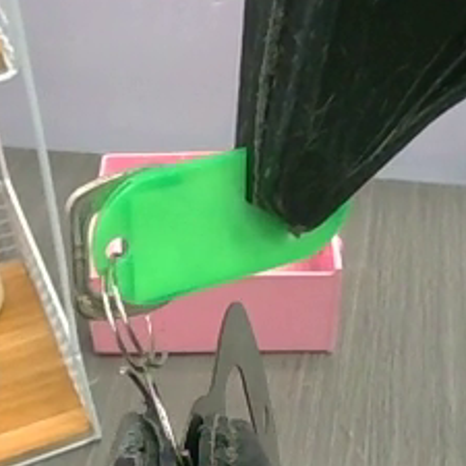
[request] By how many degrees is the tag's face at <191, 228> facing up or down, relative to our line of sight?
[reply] Down by 25°.
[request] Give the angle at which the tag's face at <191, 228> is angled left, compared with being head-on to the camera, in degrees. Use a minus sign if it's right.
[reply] -33
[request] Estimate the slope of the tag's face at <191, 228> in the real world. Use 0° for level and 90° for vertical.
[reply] 81°.
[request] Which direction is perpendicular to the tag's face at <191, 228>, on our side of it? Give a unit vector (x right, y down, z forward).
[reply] x=0.54, y=0.37, z=-0.76
